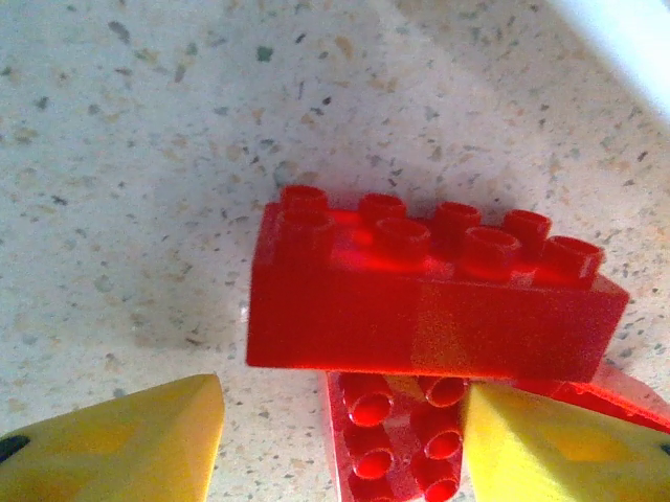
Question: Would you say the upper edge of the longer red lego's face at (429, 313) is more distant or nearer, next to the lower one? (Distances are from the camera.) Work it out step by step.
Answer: Normal (right, down, forward): [0.09, 0.32, -0.94]
Result: nearer

